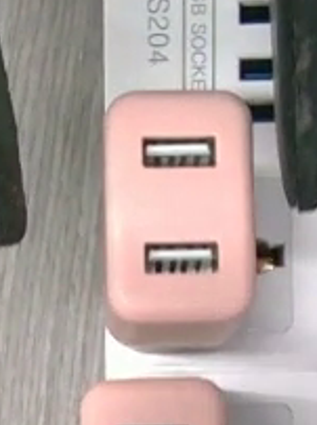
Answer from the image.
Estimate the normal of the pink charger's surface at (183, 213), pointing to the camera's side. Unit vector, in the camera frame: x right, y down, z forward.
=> x=0.04, y=-0.24, z=-0.97
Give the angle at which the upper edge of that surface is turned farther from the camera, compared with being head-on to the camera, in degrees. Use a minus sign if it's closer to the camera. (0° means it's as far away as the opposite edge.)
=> 14
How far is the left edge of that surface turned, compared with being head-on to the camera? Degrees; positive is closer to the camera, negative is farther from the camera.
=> 4
